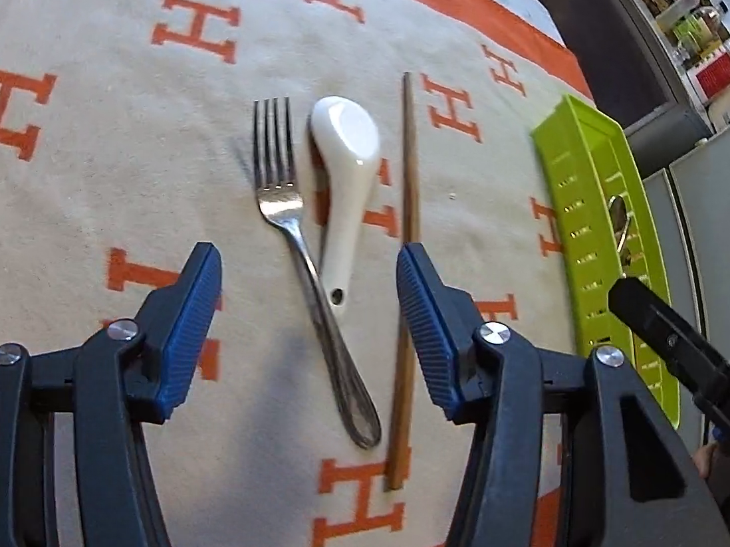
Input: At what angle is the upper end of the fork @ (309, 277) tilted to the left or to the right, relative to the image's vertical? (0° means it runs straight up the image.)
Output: left by 19°
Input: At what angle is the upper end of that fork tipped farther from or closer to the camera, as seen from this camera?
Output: farther by 3°
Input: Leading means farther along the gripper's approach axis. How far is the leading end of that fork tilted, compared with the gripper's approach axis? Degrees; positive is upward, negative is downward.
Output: 54
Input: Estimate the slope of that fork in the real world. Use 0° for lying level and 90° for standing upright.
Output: 1°
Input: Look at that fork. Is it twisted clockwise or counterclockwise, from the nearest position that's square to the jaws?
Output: CCW
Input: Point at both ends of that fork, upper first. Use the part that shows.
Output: (252, 102) and (370, 448)
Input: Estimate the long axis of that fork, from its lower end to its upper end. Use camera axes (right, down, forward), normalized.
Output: [-0.34, -0.94, 0.01]
